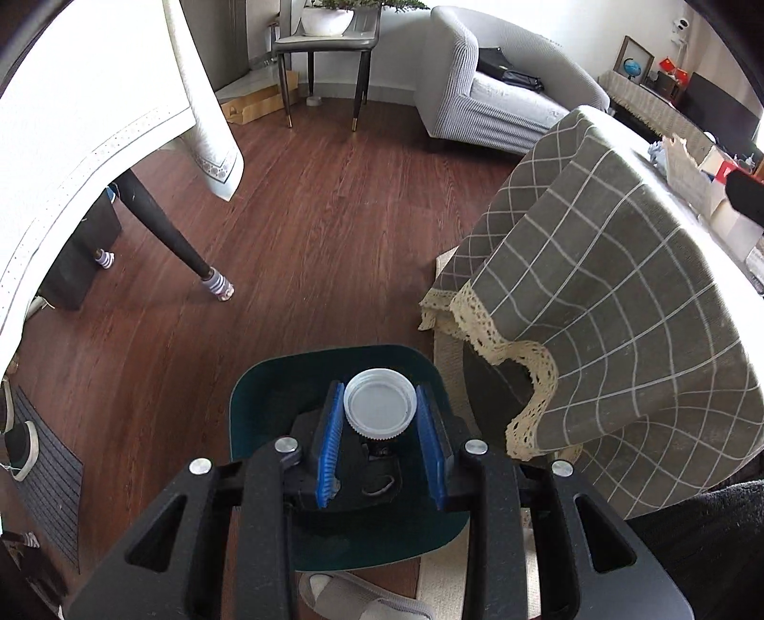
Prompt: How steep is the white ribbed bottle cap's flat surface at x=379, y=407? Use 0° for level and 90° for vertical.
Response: 16 degrees

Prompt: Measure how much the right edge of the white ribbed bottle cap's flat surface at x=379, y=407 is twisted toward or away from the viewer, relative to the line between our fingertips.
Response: 9 degrees away

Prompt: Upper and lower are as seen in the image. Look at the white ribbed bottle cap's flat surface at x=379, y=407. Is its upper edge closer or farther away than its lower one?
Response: farther away

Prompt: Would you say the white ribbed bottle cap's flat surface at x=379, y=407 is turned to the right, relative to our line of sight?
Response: yep

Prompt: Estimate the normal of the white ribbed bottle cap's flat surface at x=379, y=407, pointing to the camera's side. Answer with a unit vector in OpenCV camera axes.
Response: [0.18, -0.70, -0.69]

